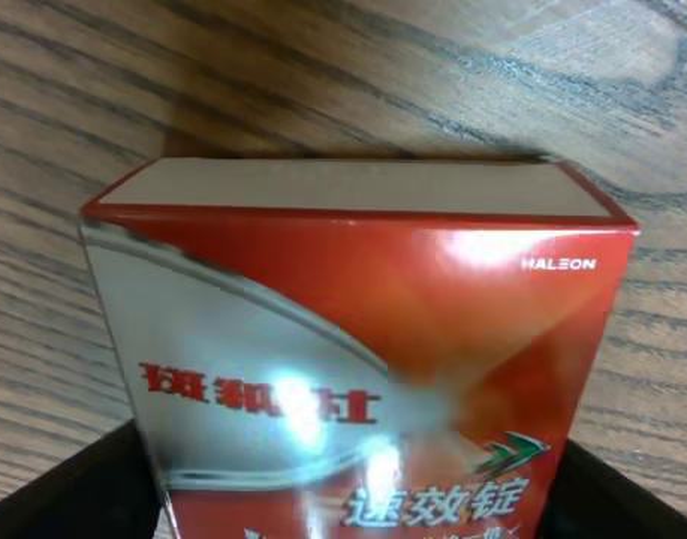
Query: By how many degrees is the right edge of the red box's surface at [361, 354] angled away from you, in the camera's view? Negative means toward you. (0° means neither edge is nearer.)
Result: -1
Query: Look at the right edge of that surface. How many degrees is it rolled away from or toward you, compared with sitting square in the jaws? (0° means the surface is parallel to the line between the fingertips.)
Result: 2° toward
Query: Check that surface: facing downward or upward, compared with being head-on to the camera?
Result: down
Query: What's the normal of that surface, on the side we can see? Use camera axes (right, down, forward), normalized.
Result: [-0.04, 0.43, -0.90]
